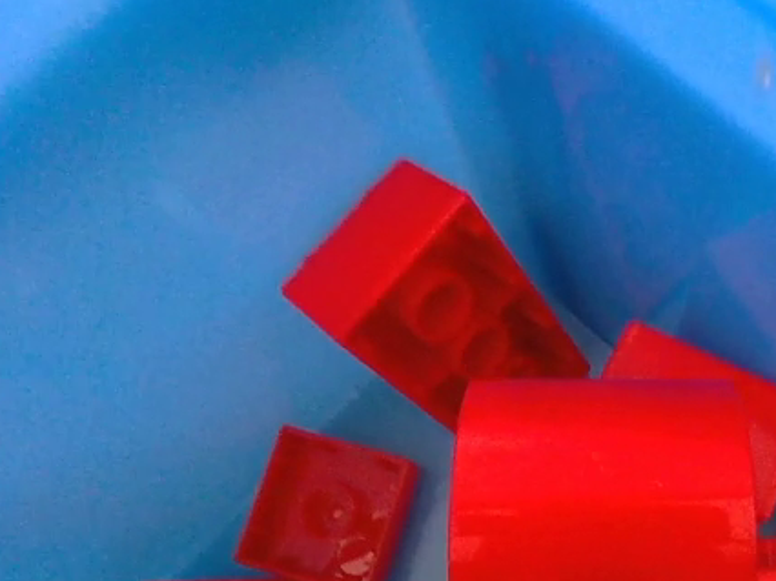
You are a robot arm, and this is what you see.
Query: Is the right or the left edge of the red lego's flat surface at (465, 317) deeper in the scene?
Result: Right.
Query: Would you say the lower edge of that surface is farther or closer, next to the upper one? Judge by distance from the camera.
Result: Farther.
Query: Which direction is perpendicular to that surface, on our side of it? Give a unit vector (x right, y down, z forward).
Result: x=0.52, y=0.50, z=-0.69
